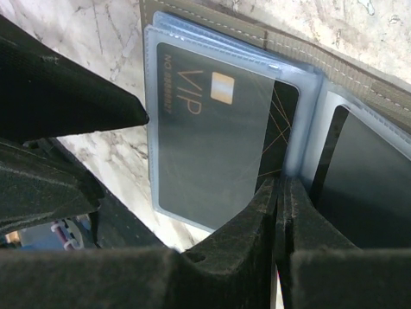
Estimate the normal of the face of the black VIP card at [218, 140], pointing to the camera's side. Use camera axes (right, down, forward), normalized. x=-0.55, y=0.49, z=-0.68
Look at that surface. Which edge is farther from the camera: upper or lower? Lower
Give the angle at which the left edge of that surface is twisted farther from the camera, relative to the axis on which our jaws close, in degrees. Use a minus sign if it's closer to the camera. 22
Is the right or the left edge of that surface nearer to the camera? Right
